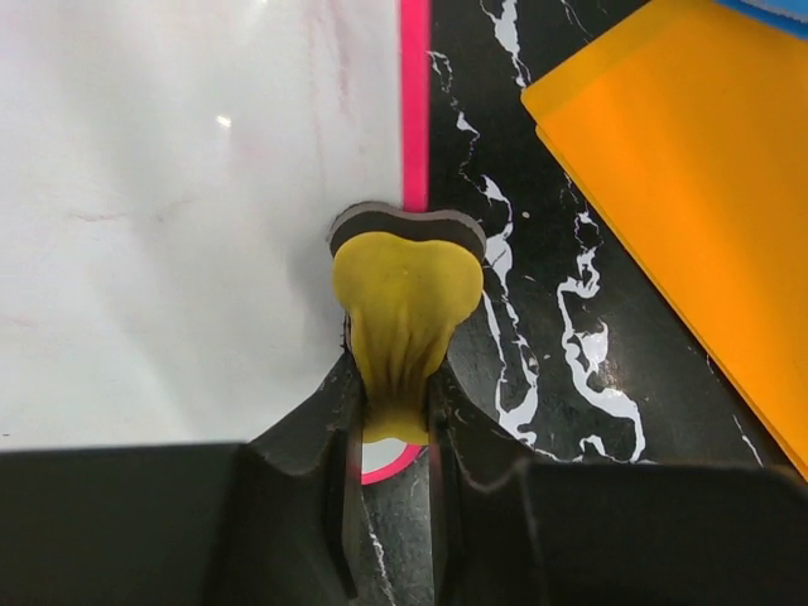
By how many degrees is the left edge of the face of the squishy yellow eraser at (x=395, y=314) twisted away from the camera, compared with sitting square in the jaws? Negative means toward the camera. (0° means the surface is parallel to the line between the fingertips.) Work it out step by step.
Normal (right, down, forward): (-0.01, 0.36, -0.93)
Line between the fingertips: (1.00, 0.01, 0.00)
Result: 0
